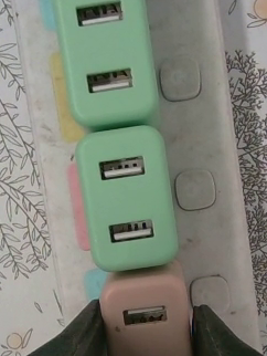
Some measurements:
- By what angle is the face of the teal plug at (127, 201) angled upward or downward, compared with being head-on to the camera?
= Upward by 2°.
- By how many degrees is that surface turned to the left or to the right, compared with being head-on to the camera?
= To the left by 3°.
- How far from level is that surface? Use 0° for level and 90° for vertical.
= 2°.
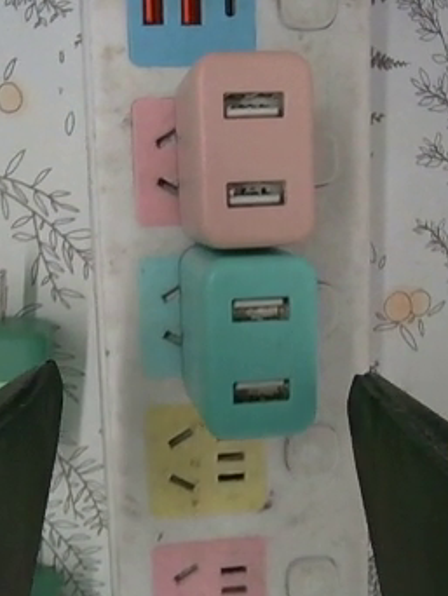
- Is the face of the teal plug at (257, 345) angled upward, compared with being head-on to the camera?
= No.
